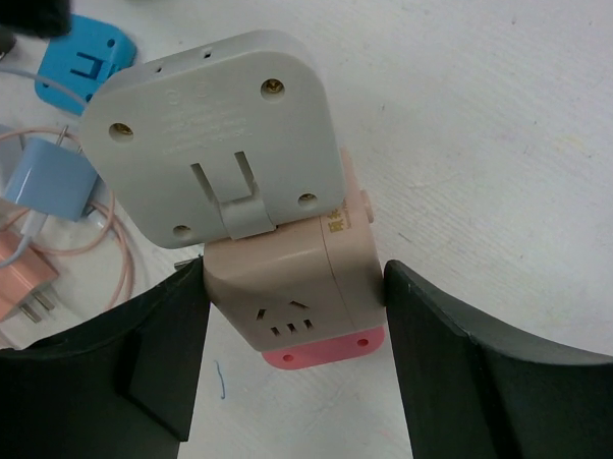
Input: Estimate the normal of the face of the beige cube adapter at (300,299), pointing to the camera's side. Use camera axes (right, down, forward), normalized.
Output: x=0.08, y=0.69, z=-0.72
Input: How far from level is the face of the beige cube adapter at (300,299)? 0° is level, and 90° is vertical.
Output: 50 degrees
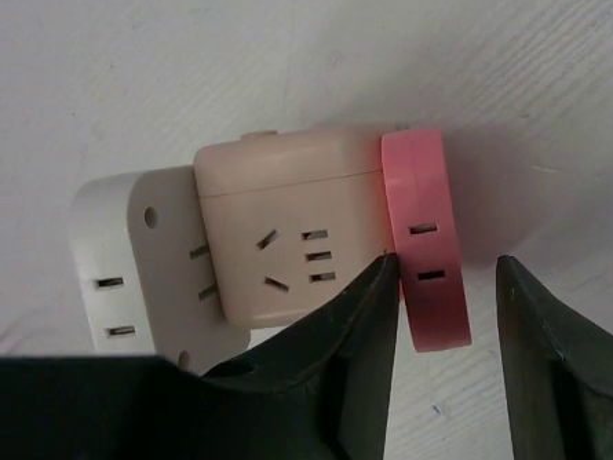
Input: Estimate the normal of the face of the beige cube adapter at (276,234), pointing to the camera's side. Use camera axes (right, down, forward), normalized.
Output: x=-0.38, y=0.23, z=-0.89
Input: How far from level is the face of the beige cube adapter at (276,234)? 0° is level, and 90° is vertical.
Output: 10 degrees
